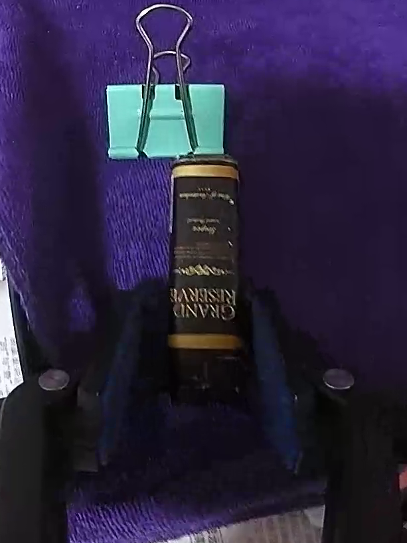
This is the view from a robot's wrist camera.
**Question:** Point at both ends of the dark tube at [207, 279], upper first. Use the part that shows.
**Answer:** [205, 155] and [207, 401]

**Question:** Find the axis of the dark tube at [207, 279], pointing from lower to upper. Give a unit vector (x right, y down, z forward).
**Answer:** [-0.01, -0.98, 0.22]

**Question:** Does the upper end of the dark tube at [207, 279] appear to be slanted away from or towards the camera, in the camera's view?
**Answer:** Away.

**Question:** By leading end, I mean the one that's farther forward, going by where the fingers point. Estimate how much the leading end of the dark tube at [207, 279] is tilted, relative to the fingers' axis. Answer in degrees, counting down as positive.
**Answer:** -52

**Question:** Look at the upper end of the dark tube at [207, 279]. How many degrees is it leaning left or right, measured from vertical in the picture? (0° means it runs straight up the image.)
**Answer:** 0 degrees.

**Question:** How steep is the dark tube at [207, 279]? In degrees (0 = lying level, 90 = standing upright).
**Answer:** 1 degree.

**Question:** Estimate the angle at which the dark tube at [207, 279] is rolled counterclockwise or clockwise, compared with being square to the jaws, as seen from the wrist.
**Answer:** 0 degrees.

